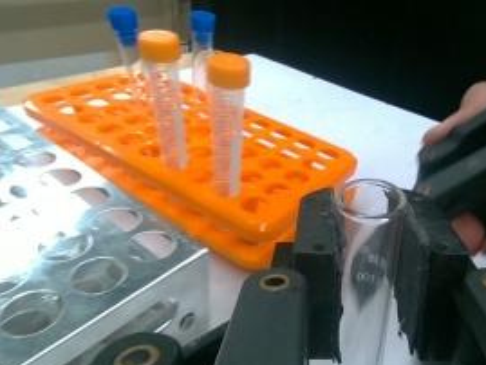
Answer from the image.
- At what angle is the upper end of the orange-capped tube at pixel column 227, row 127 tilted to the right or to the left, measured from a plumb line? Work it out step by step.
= Ends: upper column 228, row 54; lower column 226, row 195
Axis, lower to upper (right, down, forward): x=0.04, y=-0.77, z=-0.63
Up: x=0.05, y=-0.84, z=-0.54
Result: To the left by 1 deg.
